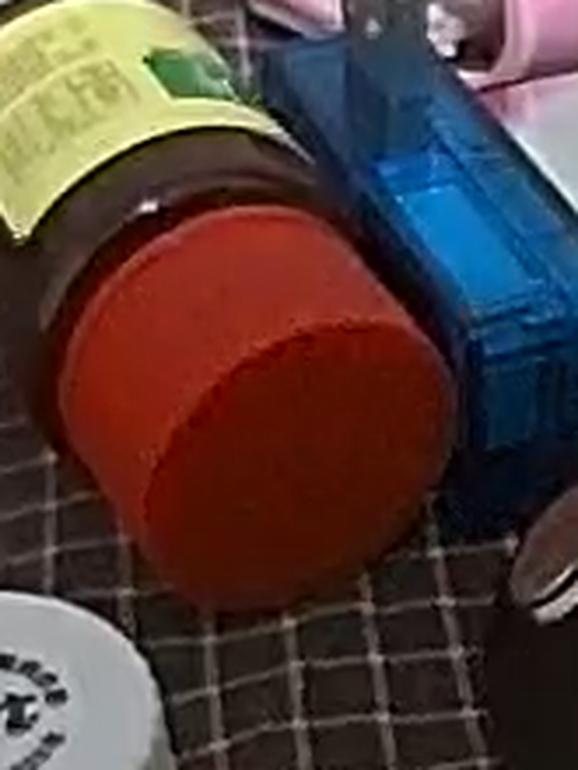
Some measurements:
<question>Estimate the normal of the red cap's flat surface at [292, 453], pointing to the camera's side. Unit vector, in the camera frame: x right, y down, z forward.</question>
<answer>x=0.43, y=0.49, z=-0.76</answer>
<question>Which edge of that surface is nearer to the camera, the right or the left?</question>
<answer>The left edge</answer>
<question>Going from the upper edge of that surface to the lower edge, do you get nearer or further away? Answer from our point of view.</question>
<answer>Further away</answer>
